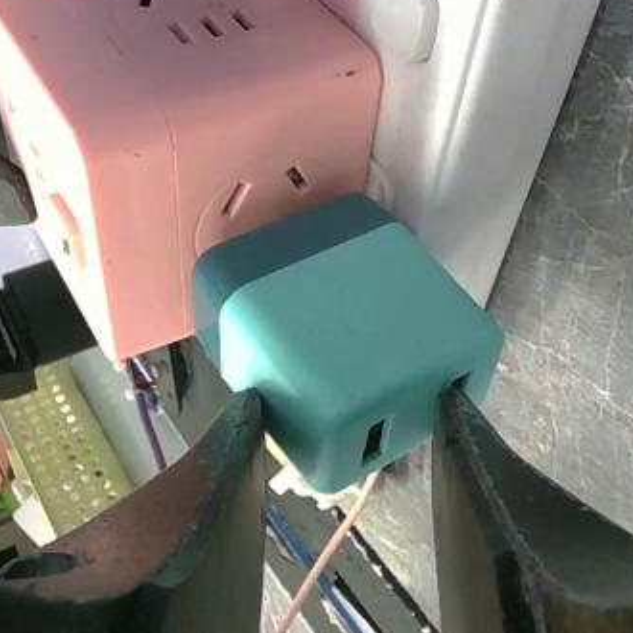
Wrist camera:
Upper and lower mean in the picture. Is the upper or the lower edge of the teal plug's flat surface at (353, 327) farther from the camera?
The upper edge
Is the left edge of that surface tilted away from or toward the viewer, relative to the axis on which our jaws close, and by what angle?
6 degrees toward the viewer
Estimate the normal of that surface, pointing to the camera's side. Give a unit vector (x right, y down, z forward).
(0.07, -0.60, -0.80)
